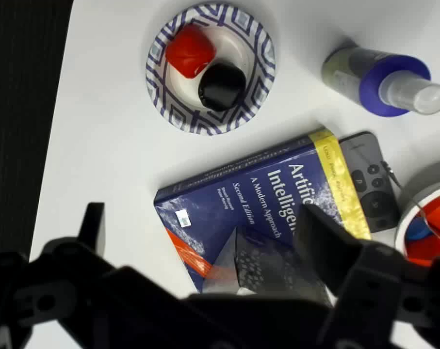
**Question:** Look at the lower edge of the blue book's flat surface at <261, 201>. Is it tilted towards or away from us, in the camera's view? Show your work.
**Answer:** Normal (right, down, forward): (-0.01, 0.37, -0.93)
Result: Away from us.

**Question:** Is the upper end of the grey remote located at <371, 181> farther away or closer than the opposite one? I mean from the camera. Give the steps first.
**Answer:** Ends: upper <358, 133>; lower <385, 231>
Axis, lower to upper (right, down, forward): (-0.35, -0.87, -0.35)
Result: Closer.

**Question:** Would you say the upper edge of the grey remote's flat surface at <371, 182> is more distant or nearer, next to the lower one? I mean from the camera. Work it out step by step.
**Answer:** Normal (right, down, forward): (0.00, 0.38, -0.93)
Result: Nearer.

